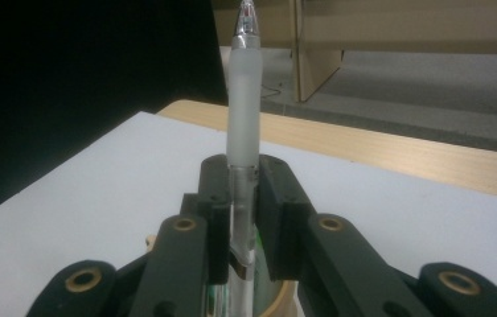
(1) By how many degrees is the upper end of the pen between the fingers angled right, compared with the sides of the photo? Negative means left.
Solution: 1
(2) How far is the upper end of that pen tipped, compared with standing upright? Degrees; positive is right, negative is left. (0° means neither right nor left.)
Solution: 14
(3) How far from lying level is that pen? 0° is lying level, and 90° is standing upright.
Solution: 58°
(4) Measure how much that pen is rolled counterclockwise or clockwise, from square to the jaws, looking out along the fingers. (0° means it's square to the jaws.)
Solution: 0°
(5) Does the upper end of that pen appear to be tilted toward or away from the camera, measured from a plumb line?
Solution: Away
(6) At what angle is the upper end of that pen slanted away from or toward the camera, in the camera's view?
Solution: Toward by 10°
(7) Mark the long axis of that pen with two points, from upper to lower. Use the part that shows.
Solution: (246, 0) and (240, 316)
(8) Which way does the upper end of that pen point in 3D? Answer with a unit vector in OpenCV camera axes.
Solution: (0.02, -0.99, -0.13)
